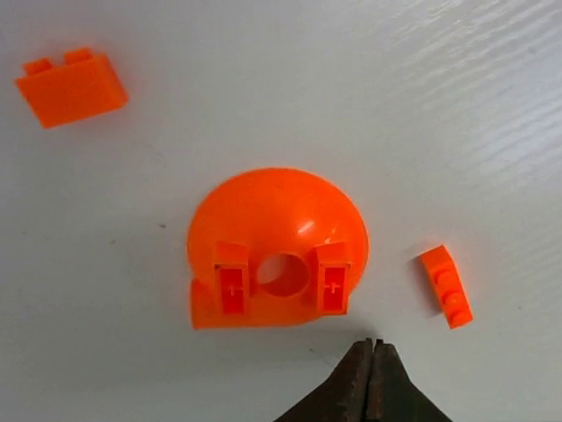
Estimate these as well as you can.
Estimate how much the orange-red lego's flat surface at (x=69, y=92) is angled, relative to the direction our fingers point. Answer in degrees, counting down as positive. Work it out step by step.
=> Normal (right, down, forward): (0.03, 0.36, -0.93)
Fingers: (0.15, -0.65, 0.75)
Result: -18
